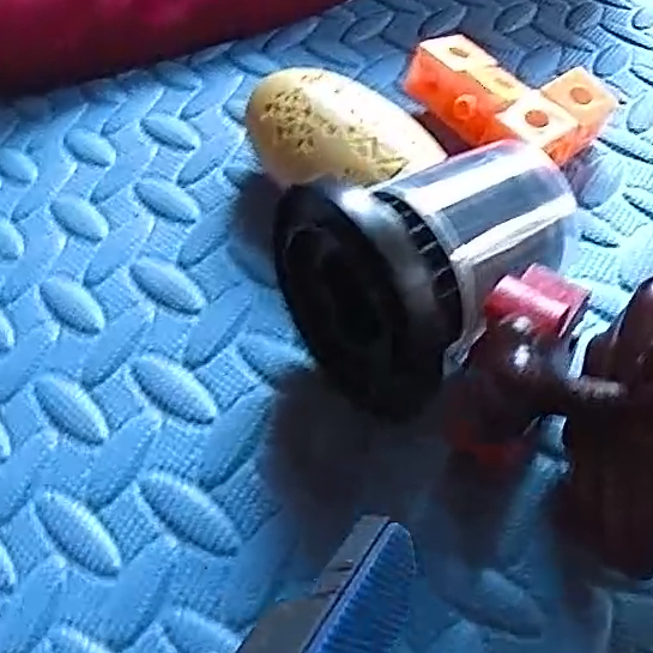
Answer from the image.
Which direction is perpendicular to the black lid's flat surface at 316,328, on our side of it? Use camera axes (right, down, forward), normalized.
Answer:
(-0.75, 0.47, -0.47)
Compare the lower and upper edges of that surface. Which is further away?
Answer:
lower
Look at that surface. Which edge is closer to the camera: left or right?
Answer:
right
